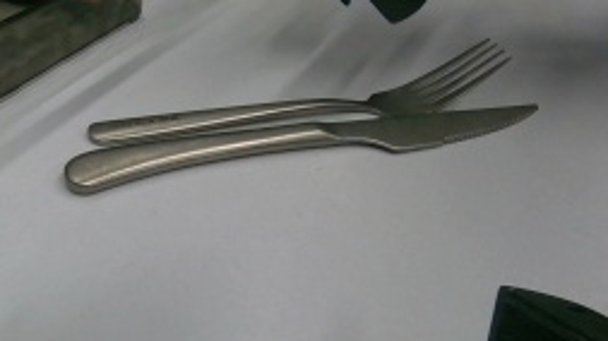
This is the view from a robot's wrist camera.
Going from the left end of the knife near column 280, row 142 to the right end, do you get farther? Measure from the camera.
Yes.

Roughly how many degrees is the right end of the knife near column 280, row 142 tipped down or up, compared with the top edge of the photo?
Up by 6 degrees.

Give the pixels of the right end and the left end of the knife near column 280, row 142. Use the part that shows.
column 536, row 117 and column 63, row 164

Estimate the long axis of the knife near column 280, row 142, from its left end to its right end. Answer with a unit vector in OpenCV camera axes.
x=0.88, y=-0.09, z=0.46

